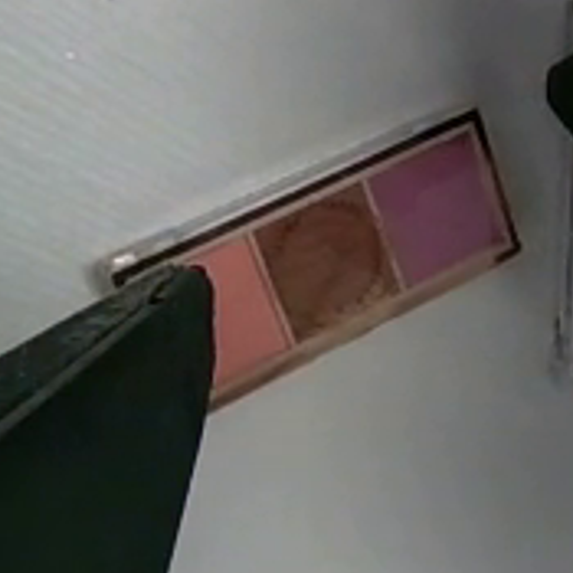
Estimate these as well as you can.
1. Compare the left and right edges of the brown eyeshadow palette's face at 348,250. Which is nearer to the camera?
left
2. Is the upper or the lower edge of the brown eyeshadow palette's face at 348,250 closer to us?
upper
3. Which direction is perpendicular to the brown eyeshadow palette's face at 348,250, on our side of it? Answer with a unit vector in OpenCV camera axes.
x=0.31, y=0.27, z=-0.91
